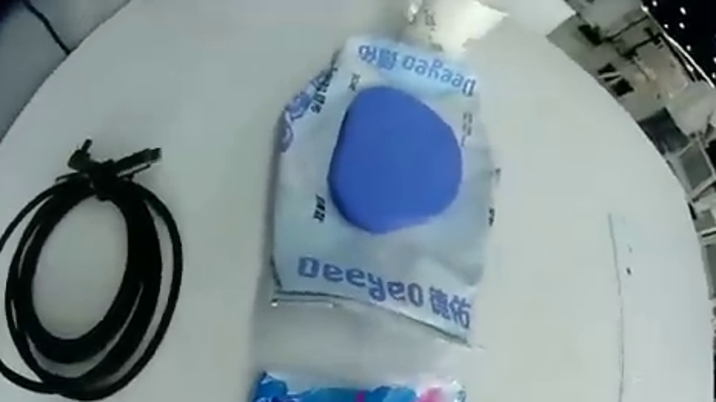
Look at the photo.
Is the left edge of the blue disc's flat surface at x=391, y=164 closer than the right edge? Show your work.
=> Normal (right, down, forward): (0.24, -0.50, -0.83)
Result: yes
